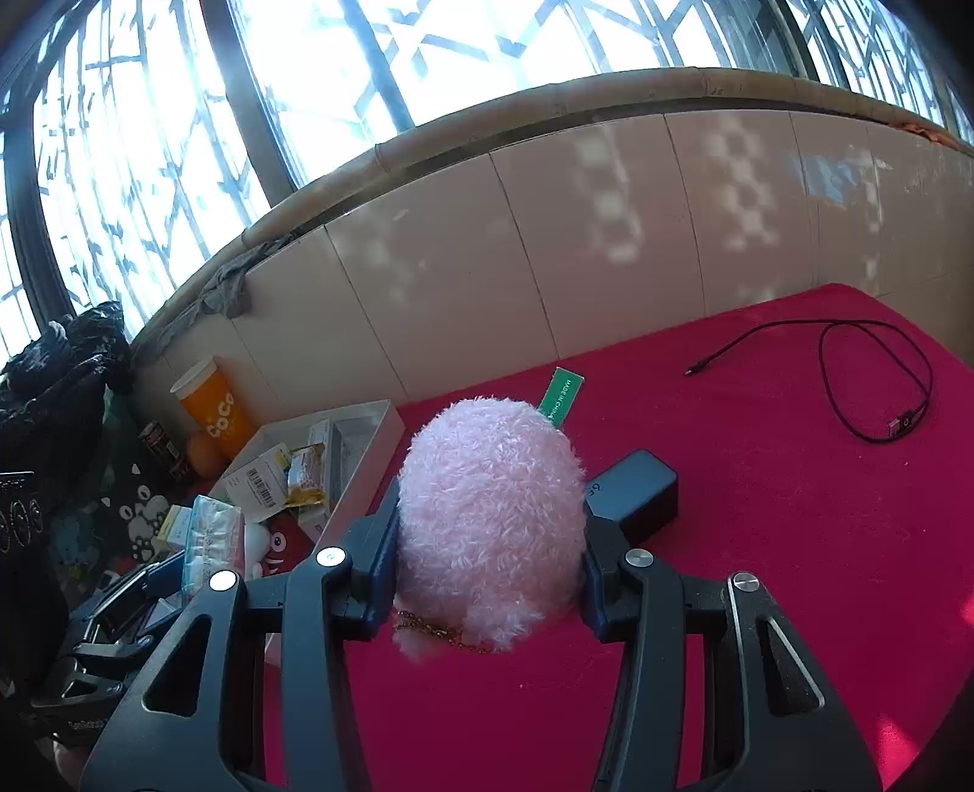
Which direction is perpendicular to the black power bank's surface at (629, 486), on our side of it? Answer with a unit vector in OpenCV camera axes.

(-0.34, -0.78, -0.52)

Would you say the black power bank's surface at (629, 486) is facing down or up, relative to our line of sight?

Up.

